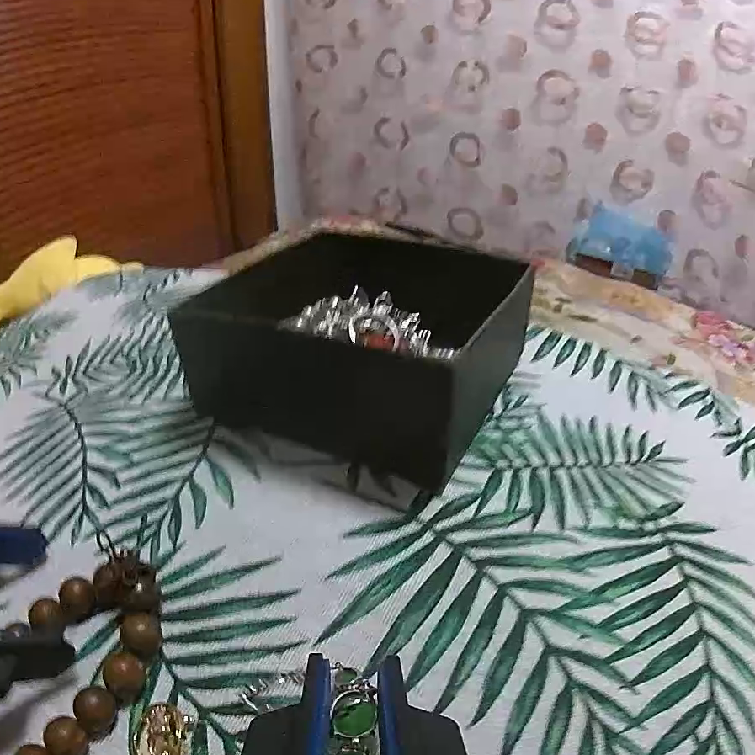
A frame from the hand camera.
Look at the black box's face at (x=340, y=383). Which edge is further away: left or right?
Left
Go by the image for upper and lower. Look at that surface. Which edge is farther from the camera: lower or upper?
Lower
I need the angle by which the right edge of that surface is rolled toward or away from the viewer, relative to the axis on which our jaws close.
28 degrees toward
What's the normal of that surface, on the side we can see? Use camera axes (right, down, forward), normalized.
(-0.45, 0.48, -0.75)
